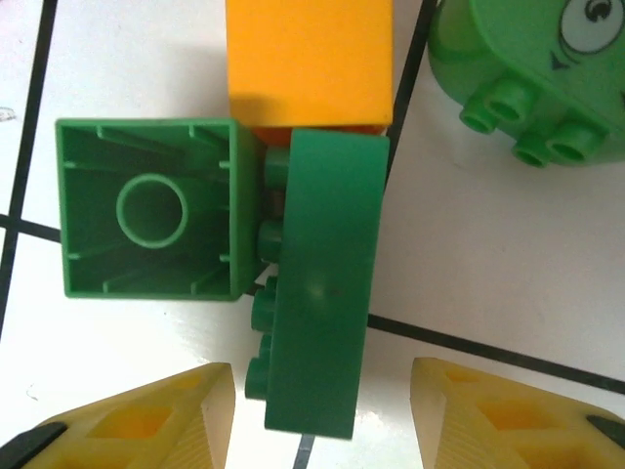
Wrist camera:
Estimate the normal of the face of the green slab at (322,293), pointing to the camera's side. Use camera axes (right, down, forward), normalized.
x=-0.01, y=0.13, z=-0.99

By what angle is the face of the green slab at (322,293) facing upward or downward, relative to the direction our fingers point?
upward by 18 degrees

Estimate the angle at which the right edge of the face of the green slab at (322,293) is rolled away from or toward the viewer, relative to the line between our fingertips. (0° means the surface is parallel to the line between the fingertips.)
0 degrees

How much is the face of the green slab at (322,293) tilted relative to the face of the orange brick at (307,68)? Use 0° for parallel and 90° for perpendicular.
5 degrees

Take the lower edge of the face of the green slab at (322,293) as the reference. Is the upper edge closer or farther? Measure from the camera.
closer

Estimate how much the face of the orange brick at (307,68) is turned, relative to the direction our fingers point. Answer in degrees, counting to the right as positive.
-4

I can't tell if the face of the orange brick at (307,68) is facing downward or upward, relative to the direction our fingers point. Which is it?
upward

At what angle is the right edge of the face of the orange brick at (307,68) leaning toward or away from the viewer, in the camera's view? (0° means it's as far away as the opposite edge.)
toward the viewer by 6 degrees

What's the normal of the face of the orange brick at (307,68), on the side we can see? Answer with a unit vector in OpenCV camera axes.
x=-0.08, y=0.09, z=-0.99

